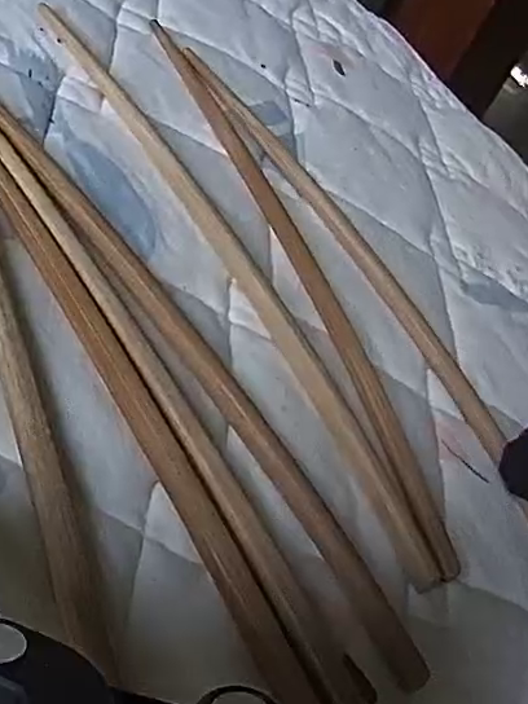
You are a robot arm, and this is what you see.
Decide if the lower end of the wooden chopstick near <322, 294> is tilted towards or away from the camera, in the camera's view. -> Towards the camera
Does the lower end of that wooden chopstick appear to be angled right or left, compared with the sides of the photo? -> Right
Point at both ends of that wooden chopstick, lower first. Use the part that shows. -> <449, 581> and <153, 26>
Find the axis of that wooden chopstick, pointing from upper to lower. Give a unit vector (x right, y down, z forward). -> (0.40, 0.81, -0.42)
